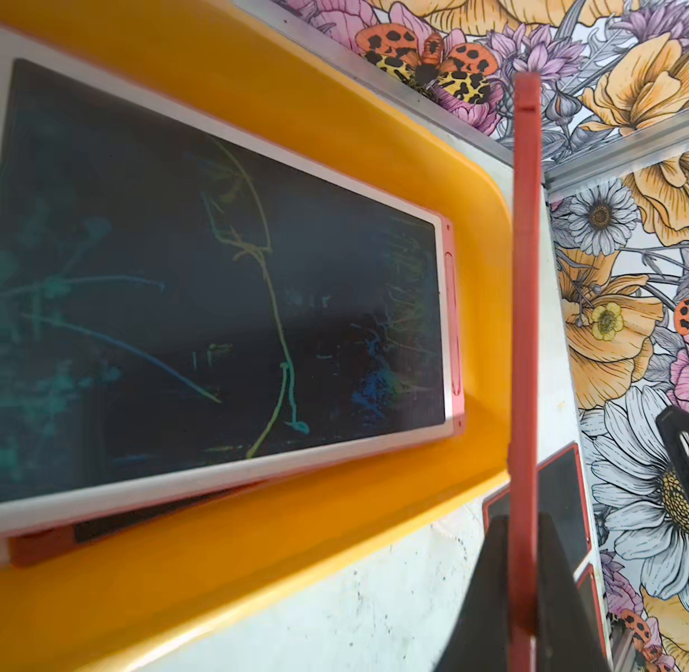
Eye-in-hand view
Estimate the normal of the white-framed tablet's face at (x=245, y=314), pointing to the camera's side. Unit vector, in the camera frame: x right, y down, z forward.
[0.50, -0.14, -0.85]
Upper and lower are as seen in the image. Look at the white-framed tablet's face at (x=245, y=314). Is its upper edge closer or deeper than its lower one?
deeper
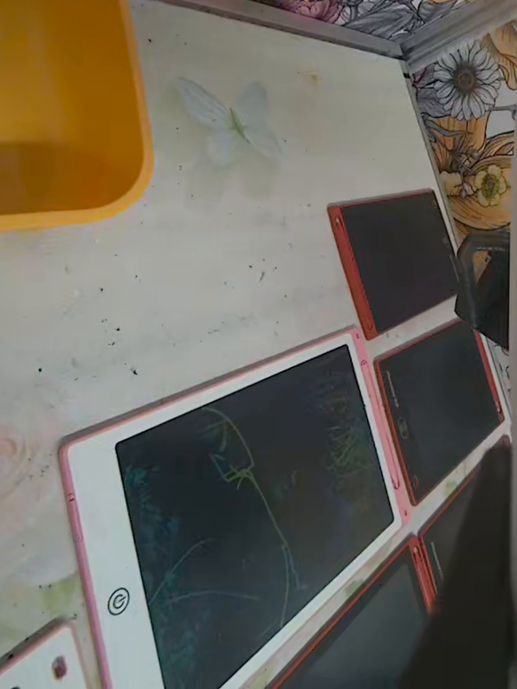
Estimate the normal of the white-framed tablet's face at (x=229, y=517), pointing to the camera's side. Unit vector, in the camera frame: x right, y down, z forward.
[0.63, -0.19, -0.75]
